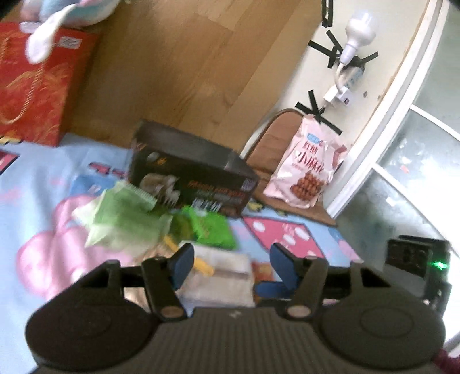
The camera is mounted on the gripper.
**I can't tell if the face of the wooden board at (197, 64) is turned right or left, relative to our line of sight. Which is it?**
right

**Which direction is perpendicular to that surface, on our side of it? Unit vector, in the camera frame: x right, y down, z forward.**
[0.29, 0.60, -0.75]

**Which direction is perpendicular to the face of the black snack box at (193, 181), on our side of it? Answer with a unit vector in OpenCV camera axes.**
[0.38, 0.53, -0.76]

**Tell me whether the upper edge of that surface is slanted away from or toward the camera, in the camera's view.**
toward the camera

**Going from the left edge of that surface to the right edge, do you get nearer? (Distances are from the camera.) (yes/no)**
no

